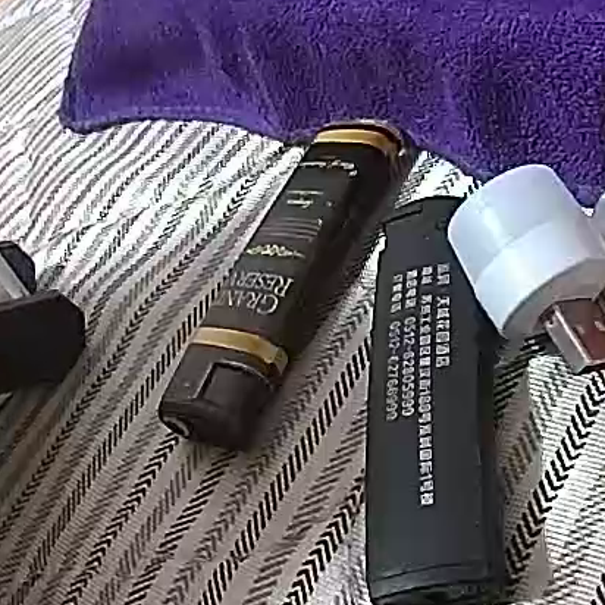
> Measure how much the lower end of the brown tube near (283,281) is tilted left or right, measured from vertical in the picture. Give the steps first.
Ends: lower (198,447); upper (381,122)
Result: 29° left.
